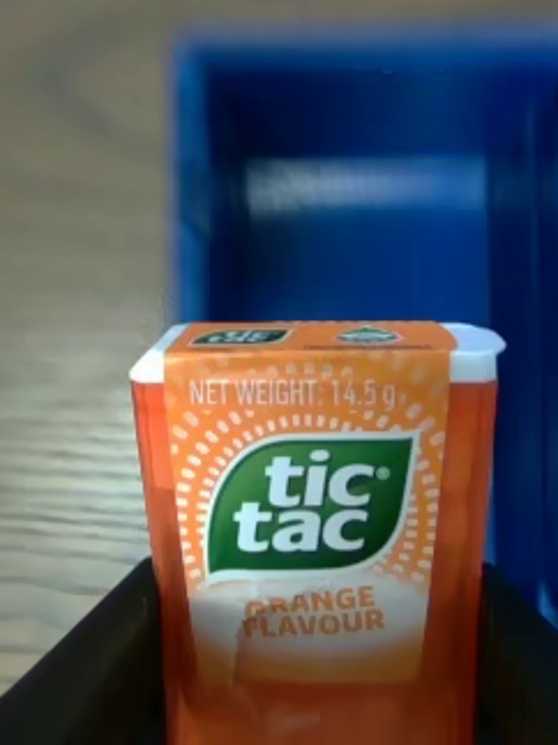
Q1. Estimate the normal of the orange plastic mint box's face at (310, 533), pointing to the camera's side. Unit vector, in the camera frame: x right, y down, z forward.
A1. [-0.01, 0.22, -0.98]

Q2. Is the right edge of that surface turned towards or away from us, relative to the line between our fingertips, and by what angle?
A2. Away from us by 5 degrees

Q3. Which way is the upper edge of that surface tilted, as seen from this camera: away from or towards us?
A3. Towards us

